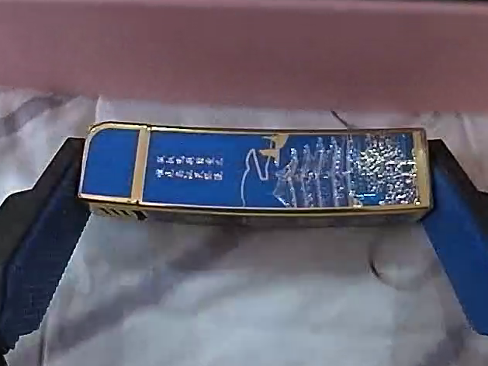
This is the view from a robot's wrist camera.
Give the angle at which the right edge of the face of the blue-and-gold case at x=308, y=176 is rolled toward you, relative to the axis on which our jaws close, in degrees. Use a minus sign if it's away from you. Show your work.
Normal (right, down, forward): x=0.02, y=-0.29, z=-0.96
Line between the fingertips: x=1.00, y=0.00, z=-0.01
Result: -2
